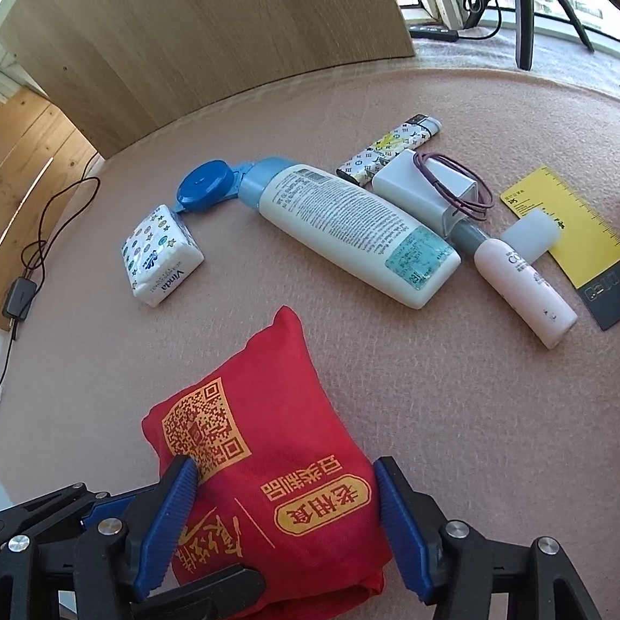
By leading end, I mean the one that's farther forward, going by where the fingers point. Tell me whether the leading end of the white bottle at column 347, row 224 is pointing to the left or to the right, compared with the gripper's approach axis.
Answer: Left
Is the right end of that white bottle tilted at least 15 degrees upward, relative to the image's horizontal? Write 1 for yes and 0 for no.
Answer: 0
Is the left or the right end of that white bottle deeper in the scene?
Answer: Left
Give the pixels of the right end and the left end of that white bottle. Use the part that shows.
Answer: column 444, row 288 and column 245, row 172
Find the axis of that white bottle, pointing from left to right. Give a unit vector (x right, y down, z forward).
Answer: x=0.66, y=0.56, z=-0.50
